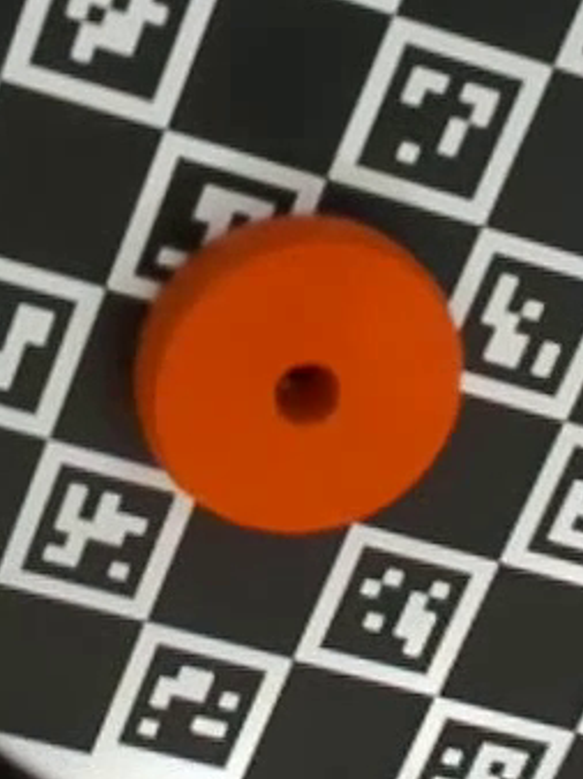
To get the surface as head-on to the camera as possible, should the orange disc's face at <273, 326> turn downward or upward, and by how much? turn it 21° upward
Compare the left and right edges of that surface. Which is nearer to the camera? the left edge
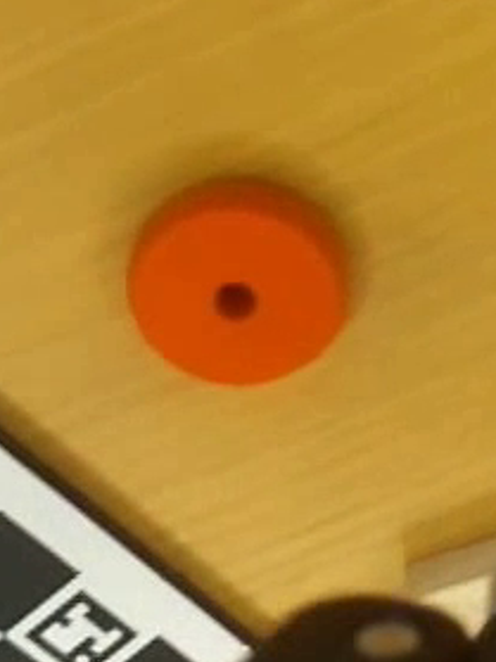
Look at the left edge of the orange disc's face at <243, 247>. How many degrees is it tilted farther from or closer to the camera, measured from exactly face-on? 4° farther from the camera
